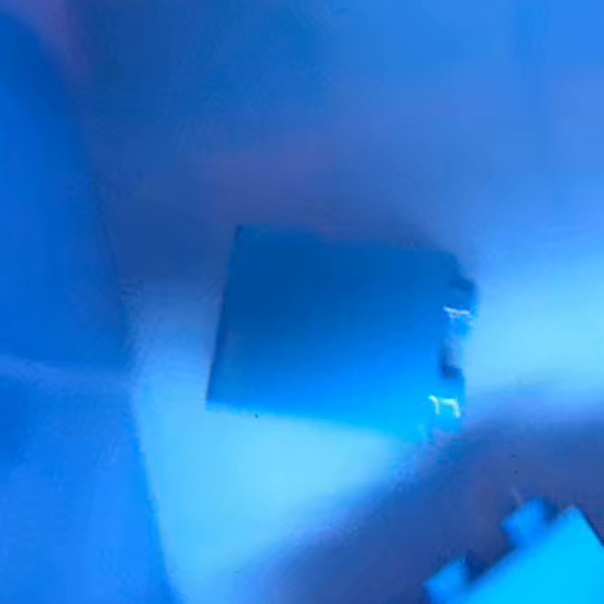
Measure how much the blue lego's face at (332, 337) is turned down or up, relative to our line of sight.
Up by 5 degrees.
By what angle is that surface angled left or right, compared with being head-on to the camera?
Left by 7 degrees.
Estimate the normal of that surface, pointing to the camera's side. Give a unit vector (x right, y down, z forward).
(-0.14, -0.11, -0.98)
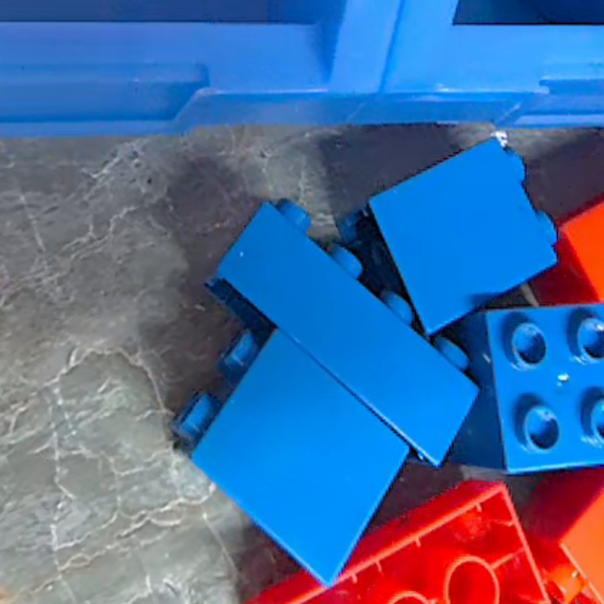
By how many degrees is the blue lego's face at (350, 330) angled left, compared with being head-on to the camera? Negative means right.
-15
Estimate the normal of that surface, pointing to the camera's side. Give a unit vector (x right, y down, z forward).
(0.21, -0.08, -0.98)
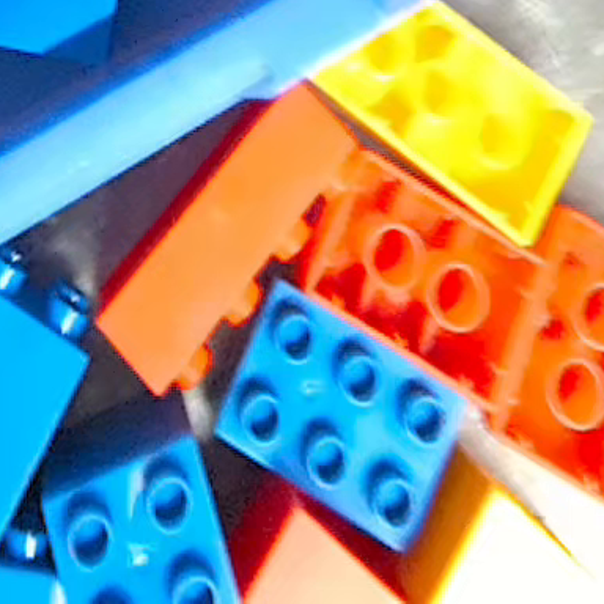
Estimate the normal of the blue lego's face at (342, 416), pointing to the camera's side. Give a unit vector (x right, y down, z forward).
(0.16, 0.17, -0.97)
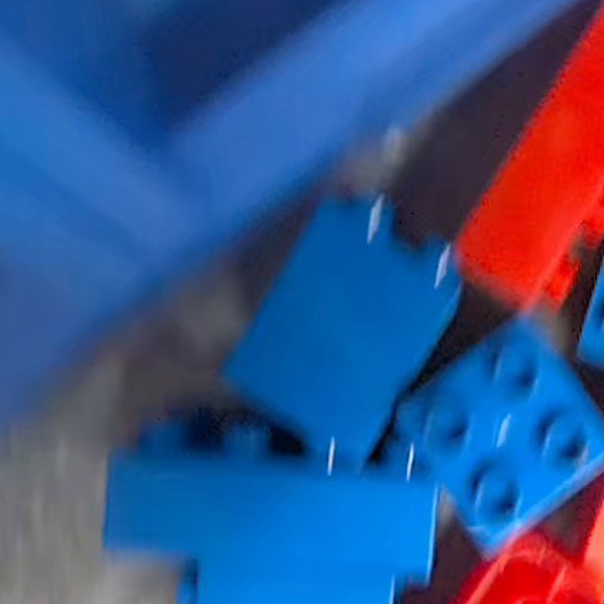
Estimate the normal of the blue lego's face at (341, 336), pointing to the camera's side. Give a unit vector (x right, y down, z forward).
(-0.21, 0.04, -0.98)
